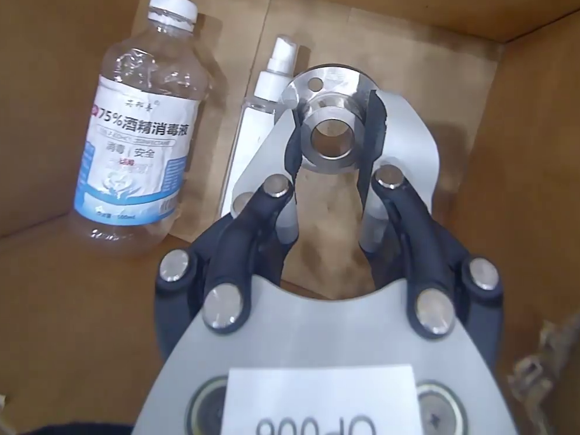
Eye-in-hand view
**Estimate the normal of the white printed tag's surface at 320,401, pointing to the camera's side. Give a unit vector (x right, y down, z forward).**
(-0.10, -0.57, -0.81)

